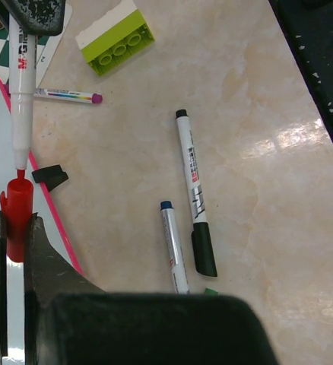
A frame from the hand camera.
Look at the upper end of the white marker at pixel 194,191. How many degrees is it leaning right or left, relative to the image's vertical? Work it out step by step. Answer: Ends: upper 181,109; lower 207,276
Result: Left by 9°.
